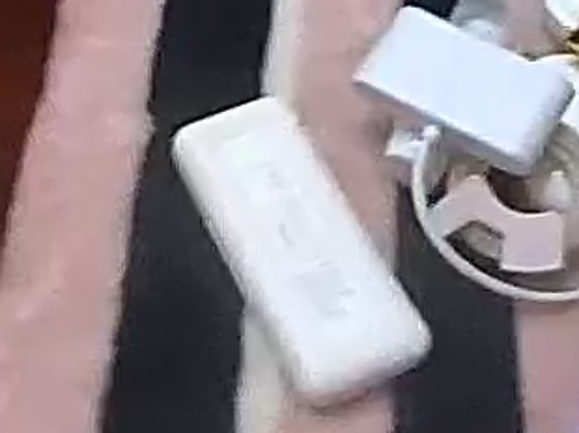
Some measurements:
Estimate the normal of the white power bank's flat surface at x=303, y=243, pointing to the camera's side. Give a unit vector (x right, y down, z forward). x=0.04, y=-0.38, z=-0.92
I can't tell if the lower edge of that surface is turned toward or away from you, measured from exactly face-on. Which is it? toward me
